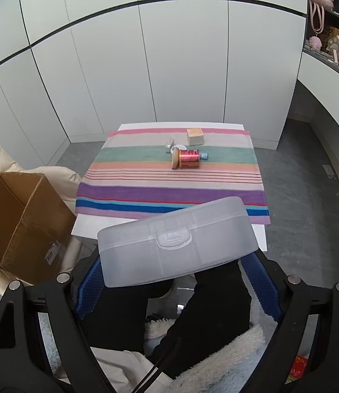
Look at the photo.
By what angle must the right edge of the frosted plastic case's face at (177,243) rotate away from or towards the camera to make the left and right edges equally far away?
turn it 3 degrees away from the camera
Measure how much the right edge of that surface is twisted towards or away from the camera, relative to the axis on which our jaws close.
4 degrees towards the camera
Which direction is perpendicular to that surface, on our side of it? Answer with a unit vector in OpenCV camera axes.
(-0.10, -0.34, -0.94)
